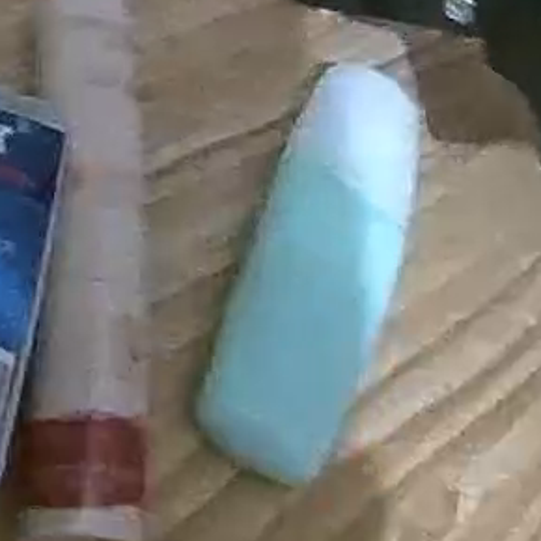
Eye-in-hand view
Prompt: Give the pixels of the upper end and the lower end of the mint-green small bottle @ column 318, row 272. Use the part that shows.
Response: column 373, row 67 and column 246, row 472

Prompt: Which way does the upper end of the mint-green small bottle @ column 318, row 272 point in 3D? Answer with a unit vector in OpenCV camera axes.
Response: [0.28, -0.79, 0.55]

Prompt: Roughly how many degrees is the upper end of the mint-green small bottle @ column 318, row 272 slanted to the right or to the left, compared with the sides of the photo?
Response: 17° to the right

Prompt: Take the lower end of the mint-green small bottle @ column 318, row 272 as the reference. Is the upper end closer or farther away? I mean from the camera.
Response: Farther away

